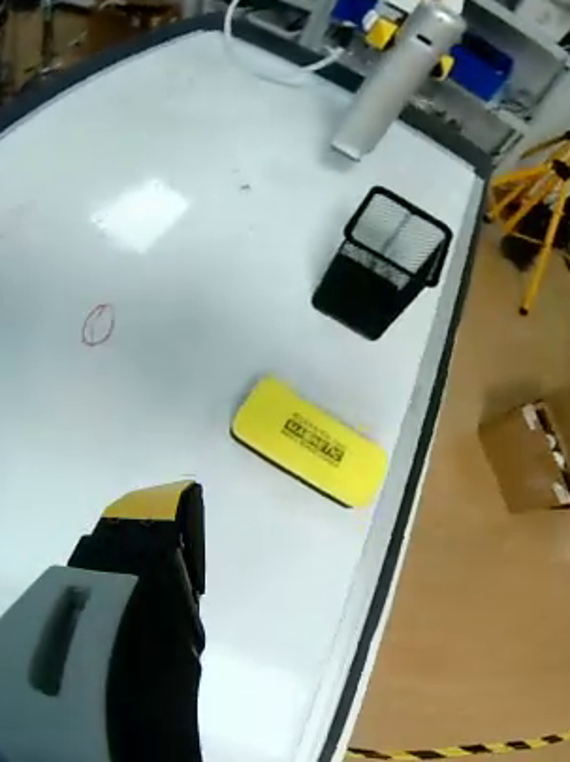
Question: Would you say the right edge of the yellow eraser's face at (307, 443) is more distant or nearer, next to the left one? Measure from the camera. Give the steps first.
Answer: Normal (right, down, forward): (0.18, -0.34, -0.92)
Result: More distant

